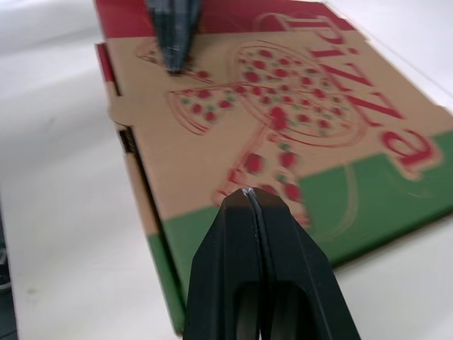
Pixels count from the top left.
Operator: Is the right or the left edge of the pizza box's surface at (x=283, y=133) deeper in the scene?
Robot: Right.
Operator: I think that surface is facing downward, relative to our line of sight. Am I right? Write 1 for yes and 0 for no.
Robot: 0
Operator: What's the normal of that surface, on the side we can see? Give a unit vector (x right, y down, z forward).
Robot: [0.17, -0.54, -0.83]
